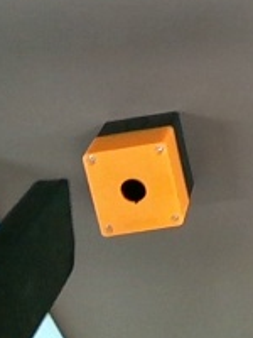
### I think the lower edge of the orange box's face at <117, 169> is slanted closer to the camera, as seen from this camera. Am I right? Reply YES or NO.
NO

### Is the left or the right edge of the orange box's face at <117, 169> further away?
Left

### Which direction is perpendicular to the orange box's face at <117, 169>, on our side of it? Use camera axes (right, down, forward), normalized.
(-0.23, 0.47, -0.85)

